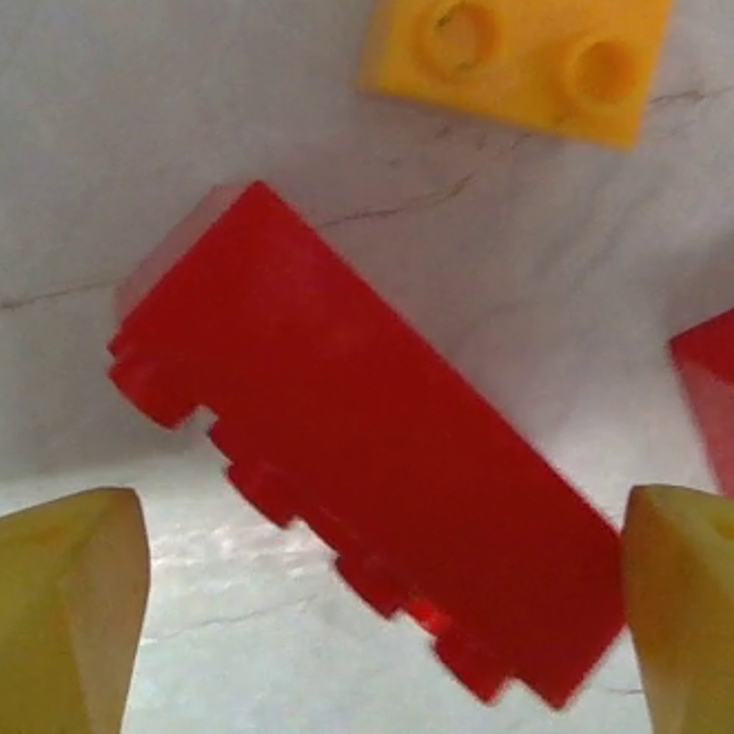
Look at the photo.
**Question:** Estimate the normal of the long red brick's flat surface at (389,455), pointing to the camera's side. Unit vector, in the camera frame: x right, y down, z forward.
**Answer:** [0.27, 0.15, -0.95]

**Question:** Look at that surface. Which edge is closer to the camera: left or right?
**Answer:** left

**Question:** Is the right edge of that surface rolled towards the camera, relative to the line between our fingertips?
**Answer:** no

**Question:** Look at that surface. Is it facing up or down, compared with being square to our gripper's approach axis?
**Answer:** up

